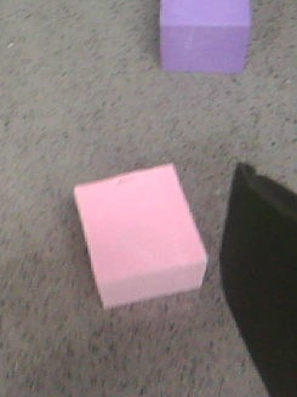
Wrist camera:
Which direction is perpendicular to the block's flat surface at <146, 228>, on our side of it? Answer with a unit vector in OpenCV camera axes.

(-0.02, -0.36, -0.93)

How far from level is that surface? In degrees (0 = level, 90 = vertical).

0°

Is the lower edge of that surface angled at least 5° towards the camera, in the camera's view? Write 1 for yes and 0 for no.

1

